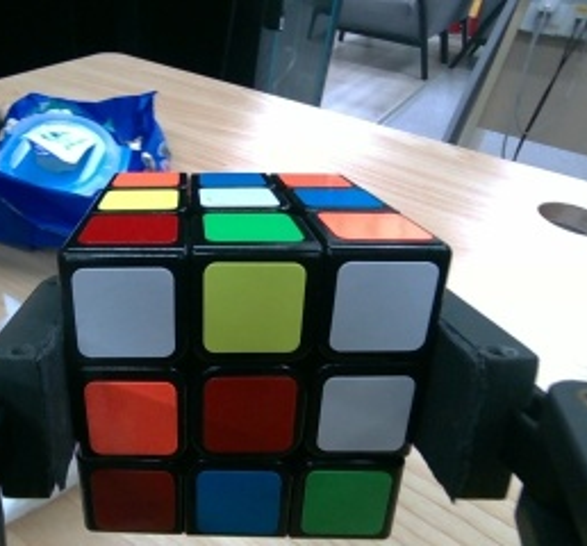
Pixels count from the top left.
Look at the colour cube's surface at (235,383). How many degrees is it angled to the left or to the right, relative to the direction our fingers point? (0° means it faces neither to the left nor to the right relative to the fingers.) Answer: 1° to the right
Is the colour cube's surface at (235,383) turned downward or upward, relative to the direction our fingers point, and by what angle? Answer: 3° downward
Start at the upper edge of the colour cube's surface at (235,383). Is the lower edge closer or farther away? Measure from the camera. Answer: farther away
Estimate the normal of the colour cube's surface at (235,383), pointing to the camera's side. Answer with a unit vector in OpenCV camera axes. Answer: x=0.20, y=0.37, z=-0.91
